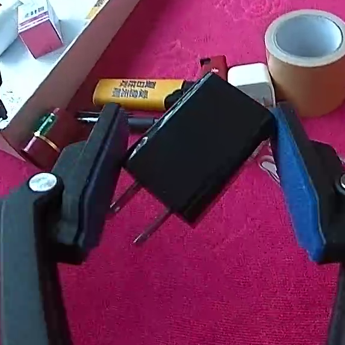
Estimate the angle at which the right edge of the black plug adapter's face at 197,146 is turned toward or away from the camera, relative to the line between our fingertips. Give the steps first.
Normal (right, down, forward): x=-0.11, y=-0.12, z=-0.99
Line between the fingertips: x=1.00, y=0.02, z=-0.06
Result: toward by 3 degrees
